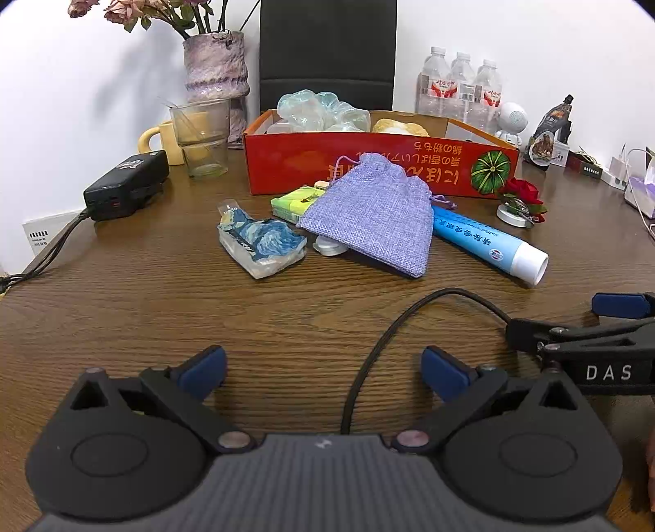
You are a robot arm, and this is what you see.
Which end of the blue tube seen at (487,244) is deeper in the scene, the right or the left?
the left end
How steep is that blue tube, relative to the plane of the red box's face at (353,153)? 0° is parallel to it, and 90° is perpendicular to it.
57 deg
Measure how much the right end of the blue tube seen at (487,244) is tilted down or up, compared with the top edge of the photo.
26 deg down
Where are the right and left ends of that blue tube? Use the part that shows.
(544,273) and (428,217)
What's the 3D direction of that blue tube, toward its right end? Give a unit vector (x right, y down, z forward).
[0.58, 0.42, -0.70]
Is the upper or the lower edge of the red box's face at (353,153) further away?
the lower edge
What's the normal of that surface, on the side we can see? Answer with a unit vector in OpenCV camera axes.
[0.06, 0.64, -0.77]
